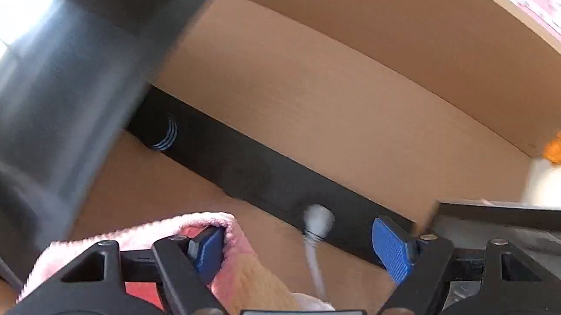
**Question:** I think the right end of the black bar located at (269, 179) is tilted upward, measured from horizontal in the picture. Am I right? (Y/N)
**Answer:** N

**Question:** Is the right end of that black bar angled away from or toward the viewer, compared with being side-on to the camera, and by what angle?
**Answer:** 1 degree toward

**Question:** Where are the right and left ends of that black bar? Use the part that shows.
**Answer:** (403, 249) and (138, 104)

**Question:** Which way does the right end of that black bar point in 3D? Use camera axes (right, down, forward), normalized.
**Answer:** x=0.88, y=0.48, z=-0.02

